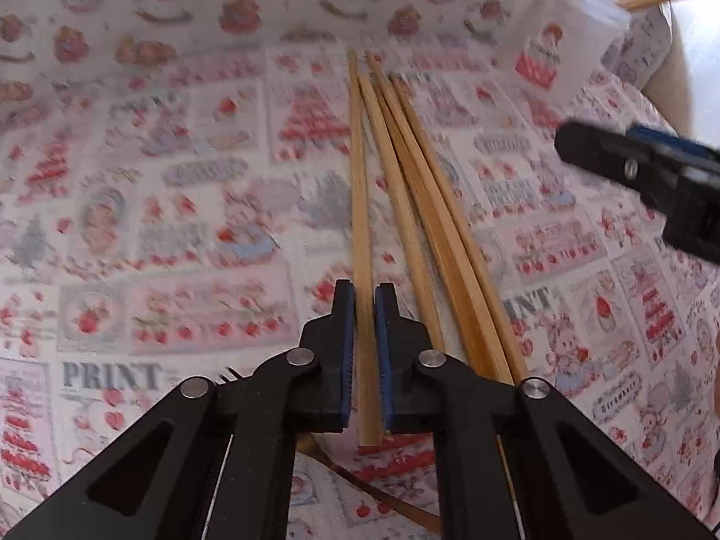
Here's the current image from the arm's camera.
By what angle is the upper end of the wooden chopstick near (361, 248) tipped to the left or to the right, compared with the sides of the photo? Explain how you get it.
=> Ends: upper (353, 49); lower (370, 445)
Result: 2° left
